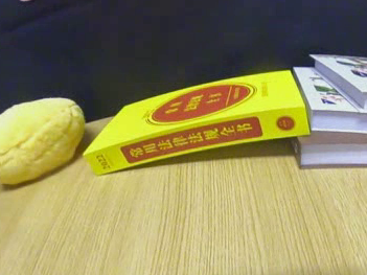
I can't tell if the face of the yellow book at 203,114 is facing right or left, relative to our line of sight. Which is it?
left
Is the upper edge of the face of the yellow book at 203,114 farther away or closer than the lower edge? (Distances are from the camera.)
farther away
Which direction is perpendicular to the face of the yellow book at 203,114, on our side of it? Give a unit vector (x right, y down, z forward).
(-0.35, -0.85, -0.39)
